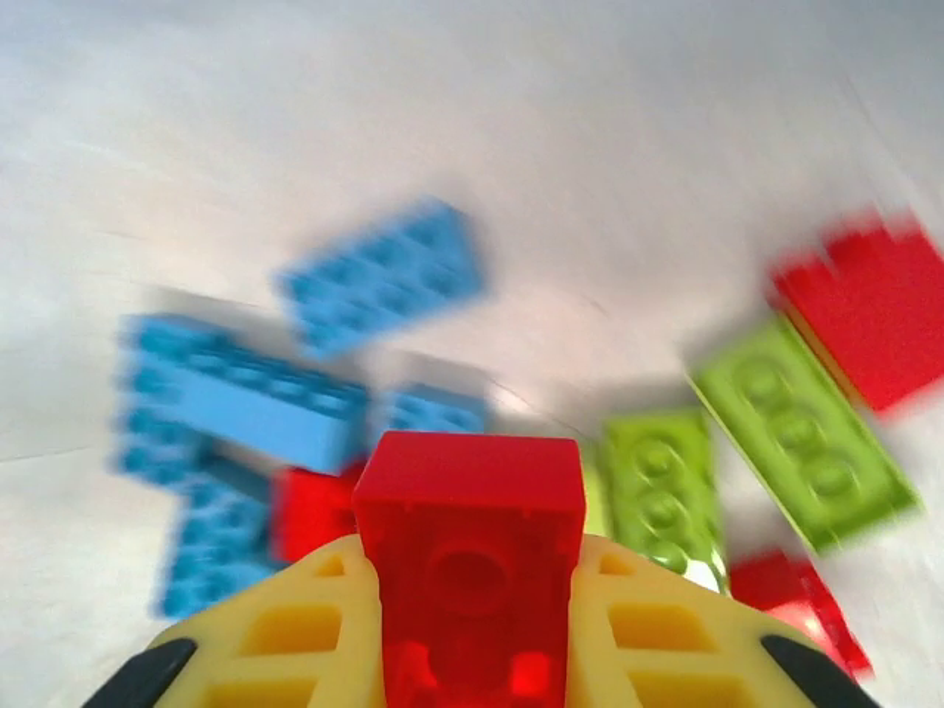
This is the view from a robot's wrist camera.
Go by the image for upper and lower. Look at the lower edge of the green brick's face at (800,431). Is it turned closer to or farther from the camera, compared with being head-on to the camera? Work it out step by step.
Normal (right, down, forward): x=-0.26, y=0.11, z=-0.96
Result: Farther.

